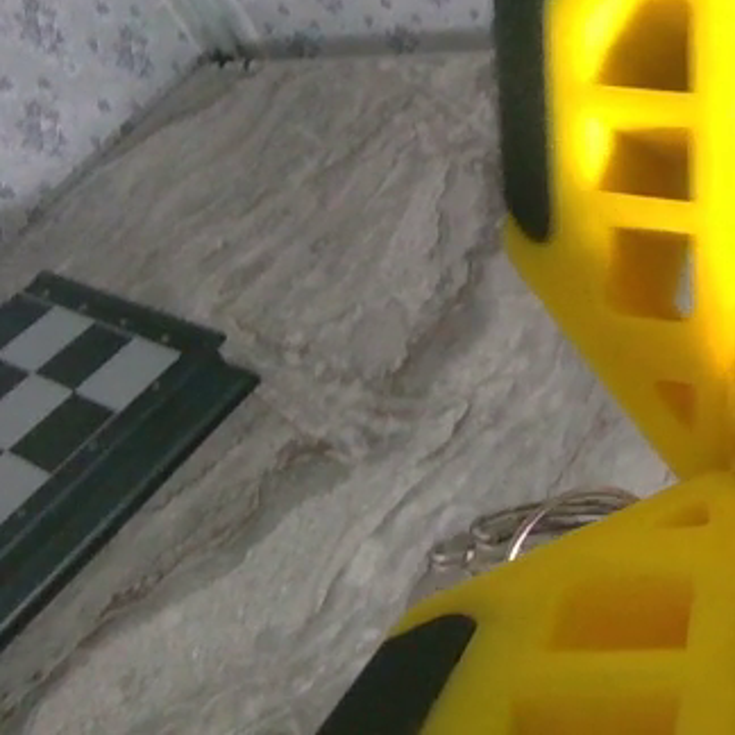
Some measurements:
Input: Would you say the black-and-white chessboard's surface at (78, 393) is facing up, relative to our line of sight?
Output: Yes
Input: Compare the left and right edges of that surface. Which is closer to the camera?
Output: Right
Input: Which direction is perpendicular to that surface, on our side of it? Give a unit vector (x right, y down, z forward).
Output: (-0.41, -0.62, -0.67)
